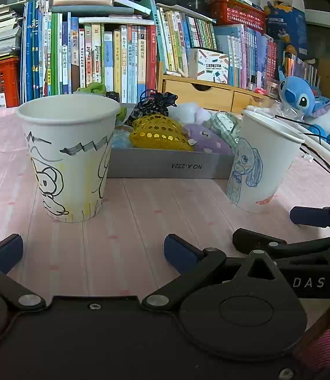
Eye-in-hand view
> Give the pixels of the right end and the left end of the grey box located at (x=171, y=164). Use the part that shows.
(x=233, y=168) and (x=107, y=162)
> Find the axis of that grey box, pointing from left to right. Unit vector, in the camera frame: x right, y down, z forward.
[0.94, 0.01, 0.34]
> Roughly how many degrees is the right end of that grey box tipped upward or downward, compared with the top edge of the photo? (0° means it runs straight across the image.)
3° down.
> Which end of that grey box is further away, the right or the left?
Right.
